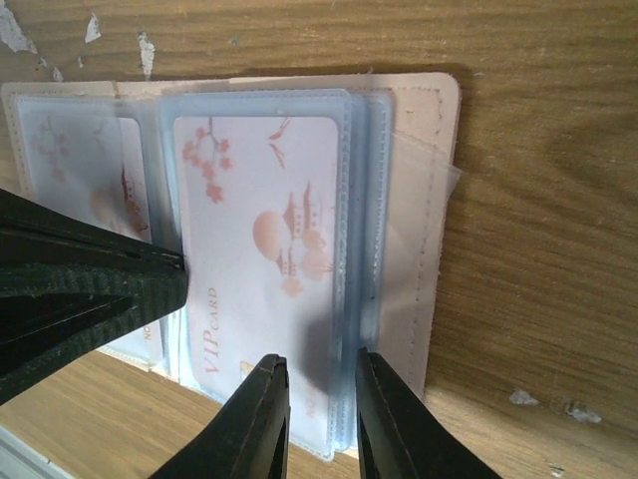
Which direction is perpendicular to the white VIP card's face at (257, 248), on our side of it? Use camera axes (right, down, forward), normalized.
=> x=-0.51, y=0.23, z=-0.83
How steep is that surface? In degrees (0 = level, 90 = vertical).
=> 5°
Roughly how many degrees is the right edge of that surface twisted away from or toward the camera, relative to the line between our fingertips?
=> toward the camera by 30°
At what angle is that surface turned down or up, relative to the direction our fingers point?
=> up by 11°
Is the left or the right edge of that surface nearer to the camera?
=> the right edge
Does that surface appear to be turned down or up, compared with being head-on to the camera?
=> down
